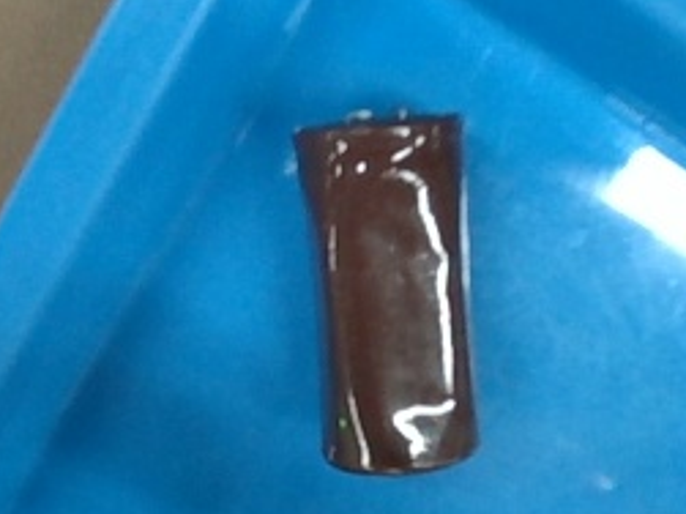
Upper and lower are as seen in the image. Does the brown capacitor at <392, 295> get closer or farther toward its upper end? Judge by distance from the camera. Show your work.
Ends: upper <378, 113>; lower <407, 473>
Axis, lower to upper (right, down, forward): (-0.09, -0.99, -0.10)
Result: closer
